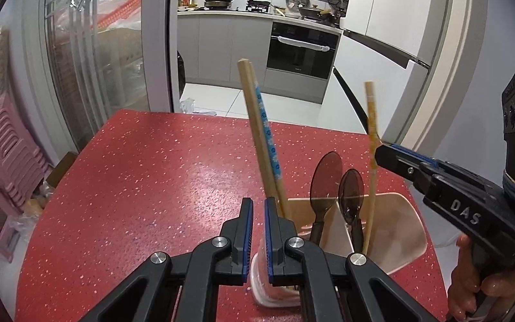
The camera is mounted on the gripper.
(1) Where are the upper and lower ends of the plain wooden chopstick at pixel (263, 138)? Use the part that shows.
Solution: (242, 58) and (282, 219)
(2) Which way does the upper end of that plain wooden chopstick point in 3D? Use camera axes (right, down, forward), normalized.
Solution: x=-0.24, y=-0.91, z=-0.35
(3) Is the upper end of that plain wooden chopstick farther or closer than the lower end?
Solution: closer
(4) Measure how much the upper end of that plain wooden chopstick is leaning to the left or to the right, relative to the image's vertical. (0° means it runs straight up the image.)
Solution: 14° to the left
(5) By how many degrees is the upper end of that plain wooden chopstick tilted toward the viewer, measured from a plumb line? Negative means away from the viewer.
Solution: -20
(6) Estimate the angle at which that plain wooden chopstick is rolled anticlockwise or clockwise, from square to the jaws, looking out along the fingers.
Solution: 14° anticlockwise
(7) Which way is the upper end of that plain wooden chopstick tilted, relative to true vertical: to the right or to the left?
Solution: to the left
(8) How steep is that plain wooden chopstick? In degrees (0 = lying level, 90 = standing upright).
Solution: 60°
